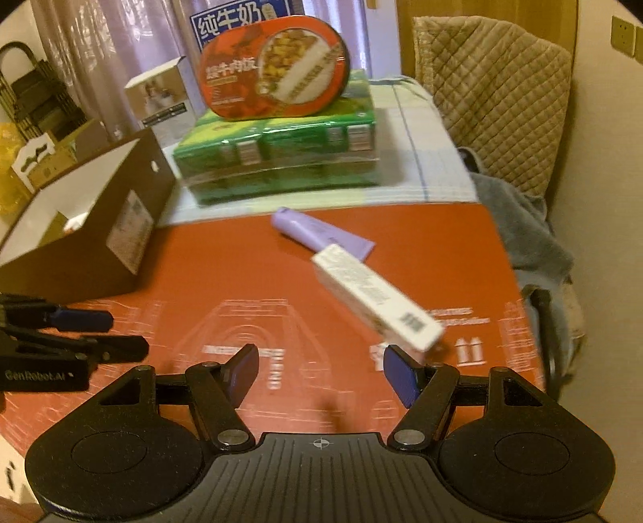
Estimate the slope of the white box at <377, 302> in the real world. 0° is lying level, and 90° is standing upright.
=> 3 degrees
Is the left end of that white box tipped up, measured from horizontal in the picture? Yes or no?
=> yes
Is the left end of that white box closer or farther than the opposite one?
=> farther
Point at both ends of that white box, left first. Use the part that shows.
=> <316, 253> and <437, 351>
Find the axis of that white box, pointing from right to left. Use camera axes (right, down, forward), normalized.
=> (-0.62, -0.51, 0.60)
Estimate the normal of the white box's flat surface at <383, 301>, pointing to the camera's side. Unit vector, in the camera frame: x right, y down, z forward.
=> (-0.20, -0.61, -0.76)
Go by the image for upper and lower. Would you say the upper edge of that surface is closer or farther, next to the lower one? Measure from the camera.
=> farther
